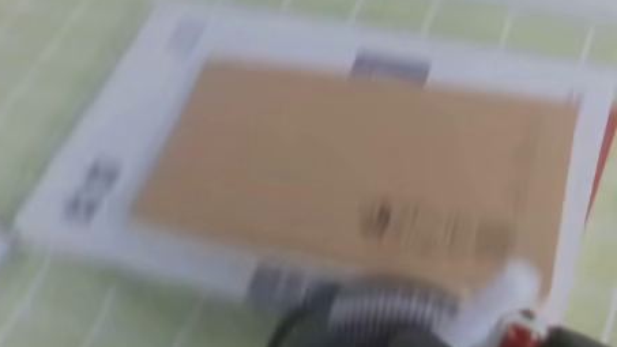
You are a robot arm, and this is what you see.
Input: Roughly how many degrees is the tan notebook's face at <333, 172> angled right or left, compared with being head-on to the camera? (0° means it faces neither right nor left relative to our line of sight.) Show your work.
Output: Normal (right, down, forward): x=-0.01, y=-0.66, z=-0.75
Result: 1° right.
